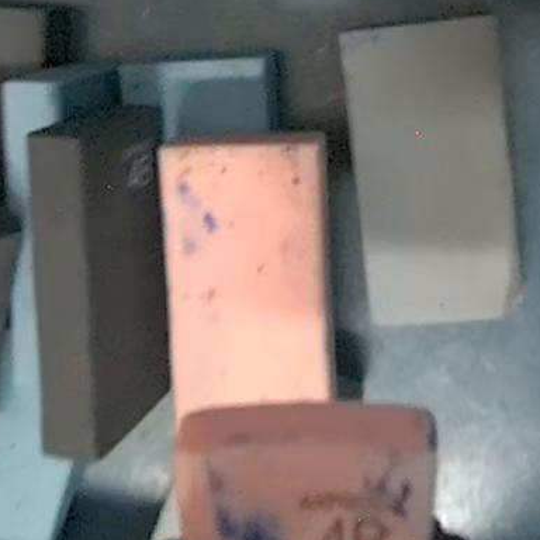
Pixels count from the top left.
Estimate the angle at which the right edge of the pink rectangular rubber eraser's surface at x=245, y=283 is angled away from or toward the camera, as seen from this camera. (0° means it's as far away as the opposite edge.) toward by 14 degrees
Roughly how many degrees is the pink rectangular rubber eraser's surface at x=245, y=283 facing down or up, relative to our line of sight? down by 19 degrees
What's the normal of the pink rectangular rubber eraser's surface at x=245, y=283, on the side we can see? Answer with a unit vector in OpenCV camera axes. (-0.21, 0.31, -0.93)
